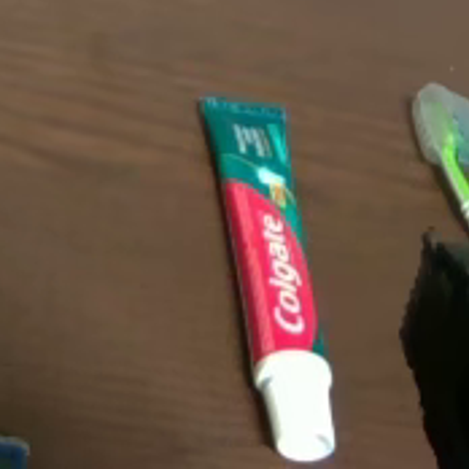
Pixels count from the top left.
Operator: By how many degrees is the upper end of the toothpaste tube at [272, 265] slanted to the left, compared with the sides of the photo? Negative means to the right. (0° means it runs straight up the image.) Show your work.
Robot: Ends: upper [241, 92]; lower [307, 460]
Result: 10
